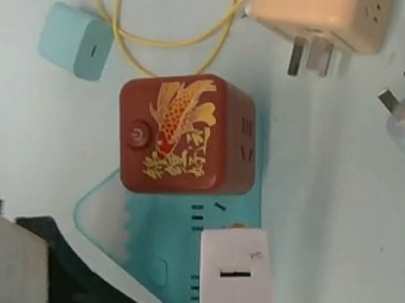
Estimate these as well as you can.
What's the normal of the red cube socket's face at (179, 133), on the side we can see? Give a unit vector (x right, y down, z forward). (-0.34, -0.10, -0.93)
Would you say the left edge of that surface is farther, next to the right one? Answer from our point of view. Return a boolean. true
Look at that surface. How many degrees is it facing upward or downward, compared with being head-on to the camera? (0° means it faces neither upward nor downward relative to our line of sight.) 8 degrees up
